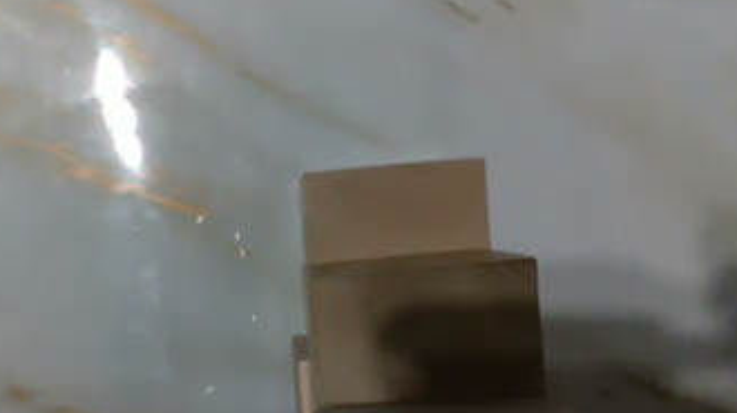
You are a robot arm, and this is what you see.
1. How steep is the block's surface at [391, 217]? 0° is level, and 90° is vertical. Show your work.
Normal (right, down, forward): (0.11, -0.05, -0.99)
Up: (0.13, -0.01, -0.99)
Result: 2 deg
